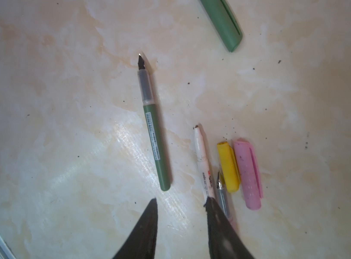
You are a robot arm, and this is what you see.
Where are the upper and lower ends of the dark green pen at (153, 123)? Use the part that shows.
(139, 53) and (166, 190)
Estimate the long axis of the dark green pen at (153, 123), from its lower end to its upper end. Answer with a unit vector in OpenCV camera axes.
[-0.20, -0.98, -0.08]
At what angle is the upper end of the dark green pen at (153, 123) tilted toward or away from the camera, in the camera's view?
1° toward.
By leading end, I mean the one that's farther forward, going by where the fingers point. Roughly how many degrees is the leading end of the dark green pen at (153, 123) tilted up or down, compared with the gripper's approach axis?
66° up.
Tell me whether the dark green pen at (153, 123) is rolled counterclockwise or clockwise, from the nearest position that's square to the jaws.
Counterclockwise.
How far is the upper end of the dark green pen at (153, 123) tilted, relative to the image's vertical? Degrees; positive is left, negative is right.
11
